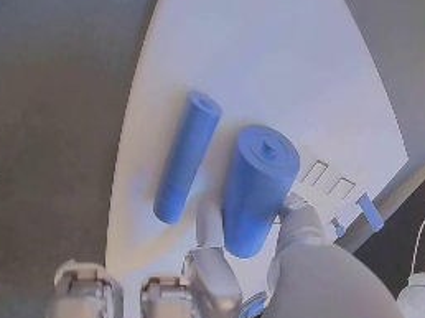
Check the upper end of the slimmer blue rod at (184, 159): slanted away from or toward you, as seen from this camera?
Toward me
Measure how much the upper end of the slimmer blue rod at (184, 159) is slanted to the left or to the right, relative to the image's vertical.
20 deg to the right
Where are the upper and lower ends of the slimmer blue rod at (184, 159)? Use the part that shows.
(208, 97) and (163, 222)
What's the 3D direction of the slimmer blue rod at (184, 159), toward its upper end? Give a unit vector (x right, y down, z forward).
[0.43, -0.80, -0.42]
